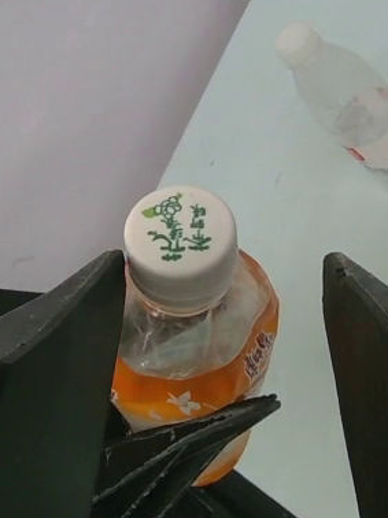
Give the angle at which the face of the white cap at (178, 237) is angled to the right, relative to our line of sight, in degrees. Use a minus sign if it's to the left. -7
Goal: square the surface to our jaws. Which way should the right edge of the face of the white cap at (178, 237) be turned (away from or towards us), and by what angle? Turn it 1° away from us.
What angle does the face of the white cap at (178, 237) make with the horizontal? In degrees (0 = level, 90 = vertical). 40°.
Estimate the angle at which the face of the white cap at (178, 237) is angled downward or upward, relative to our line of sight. 29° upward.
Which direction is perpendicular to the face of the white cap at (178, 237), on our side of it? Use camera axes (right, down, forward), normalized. (-0.08, -0.45, -0.89)
